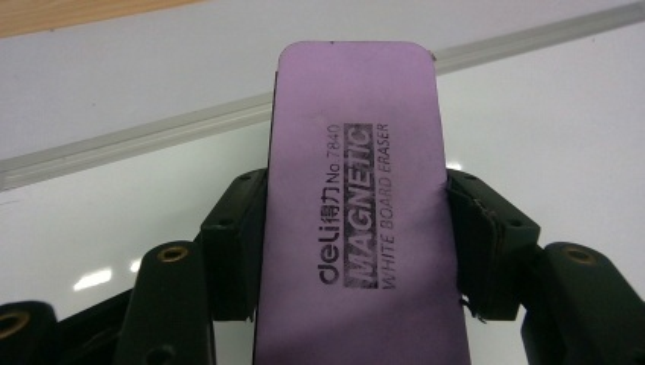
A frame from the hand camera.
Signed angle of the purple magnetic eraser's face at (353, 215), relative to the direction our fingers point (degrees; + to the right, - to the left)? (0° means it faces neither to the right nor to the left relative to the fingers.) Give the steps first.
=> Normal (right, down, forward): [0.00, -0.35, -0.94]
Fingers: [0.00, -0.32, 0.95]
Result: 0
